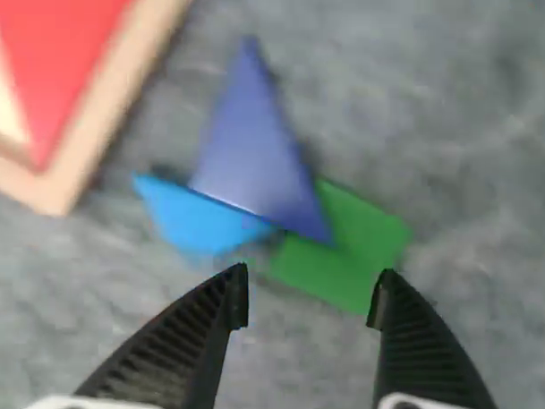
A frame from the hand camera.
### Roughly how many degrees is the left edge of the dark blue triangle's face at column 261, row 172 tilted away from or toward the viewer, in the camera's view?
1° away from the viewer

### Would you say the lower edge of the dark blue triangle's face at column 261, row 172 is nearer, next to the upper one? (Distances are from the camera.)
No

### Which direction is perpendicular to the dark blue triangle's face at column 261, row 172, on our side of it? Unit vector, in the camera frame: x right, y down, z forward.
[0.01, 0.25, -0.97]

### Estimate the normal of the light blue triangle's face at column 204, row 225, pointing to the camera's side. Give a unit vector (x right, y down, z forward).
[0.02, 0.24, -0.97]

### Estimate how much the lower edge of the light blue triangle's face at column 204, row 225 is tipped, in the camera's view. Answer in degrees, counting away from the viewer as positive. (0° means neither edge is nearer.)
17

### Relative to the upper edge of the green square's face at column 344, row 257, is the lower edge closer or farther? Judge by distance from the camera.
Farther

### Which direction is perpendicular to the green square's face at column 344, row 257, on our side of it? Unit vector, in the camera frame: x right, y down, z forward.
[0.01, 0.25, -0.97]

